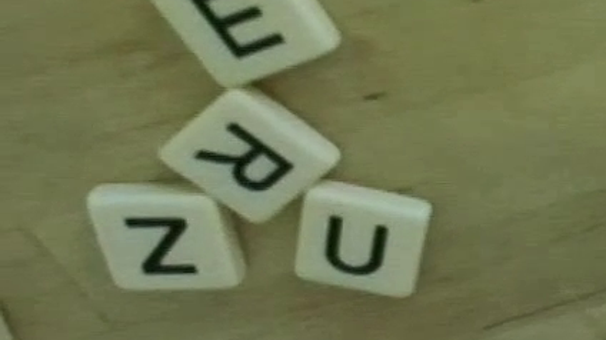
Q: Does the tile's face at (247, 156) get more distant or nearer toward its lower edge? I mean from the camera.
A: more distant
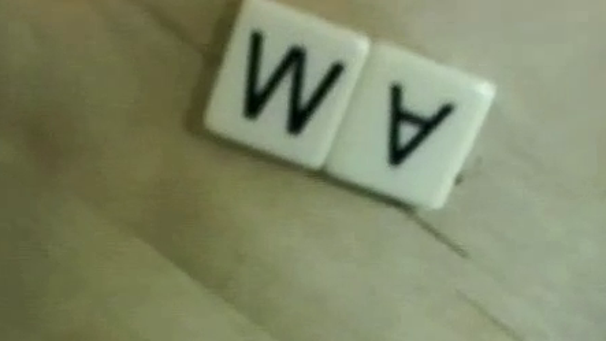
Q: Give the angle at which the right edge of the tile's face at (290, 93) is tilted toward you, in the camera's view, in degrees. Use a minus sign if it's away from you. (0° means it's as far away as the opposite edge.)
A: -4
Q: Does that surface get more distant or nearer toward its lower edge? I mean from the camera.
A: more distant
